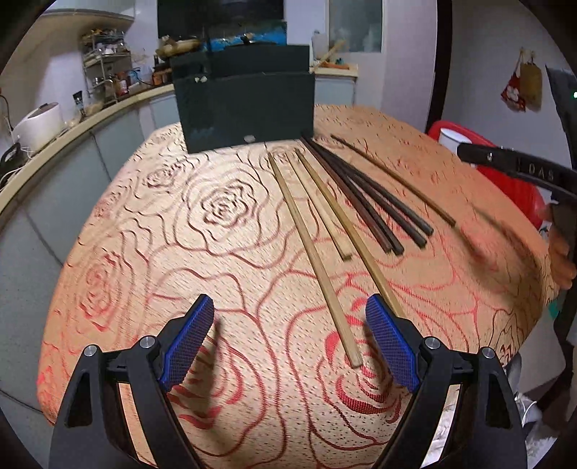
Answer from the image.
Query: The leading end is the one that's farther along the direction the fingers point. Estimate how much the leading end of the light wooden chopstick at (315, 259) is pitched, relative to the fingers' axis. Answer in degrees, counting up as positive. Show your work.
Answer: Ends: upper (268, 152); lower (358, 367)
Axis, lower to upper (right, down, forward): [-0.24, -0.67, 0.70]
Fingers: [-0.01, -0.24, 0.97]
Result: 30
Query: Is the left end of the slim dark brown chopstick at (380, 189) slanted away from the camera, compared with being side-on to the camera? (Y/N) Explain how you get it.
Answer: Ends: left (324, 149); right (432, 234)
Axis, right to left (right, down, forward): [-0.42, -0.63, 0.65]
Result: Y
